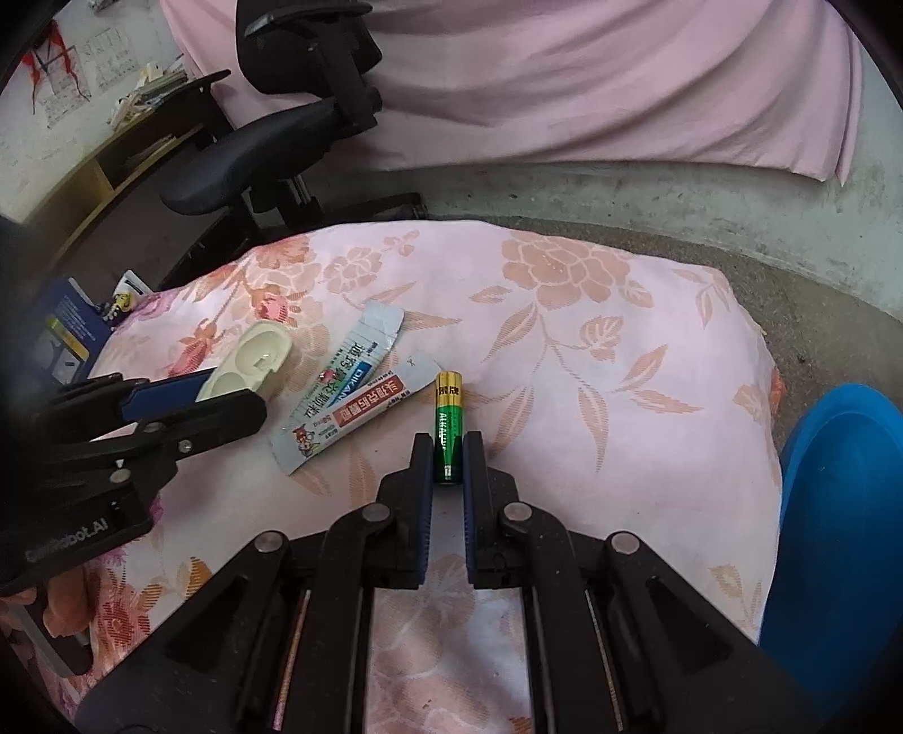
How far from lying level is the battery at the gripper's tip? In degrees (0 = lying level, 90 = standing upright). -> 4°.
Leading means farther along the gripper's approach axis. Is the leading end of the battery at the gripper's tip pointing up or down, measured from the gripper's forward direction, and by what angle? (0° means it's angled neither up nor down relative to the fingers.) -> Up by 42°.
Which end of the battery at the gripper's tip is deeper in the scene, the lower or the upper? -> Upper.
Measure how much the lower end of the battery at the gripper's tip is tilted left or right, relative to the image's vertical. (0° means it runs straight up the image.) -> 0°.
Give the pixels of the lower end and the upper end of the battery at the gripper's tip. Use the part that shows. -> (448, 484) and (448, 371)
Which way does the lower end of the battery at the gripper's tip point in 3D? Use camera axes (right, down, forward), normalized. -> (0.01, 0.85, -0.53)
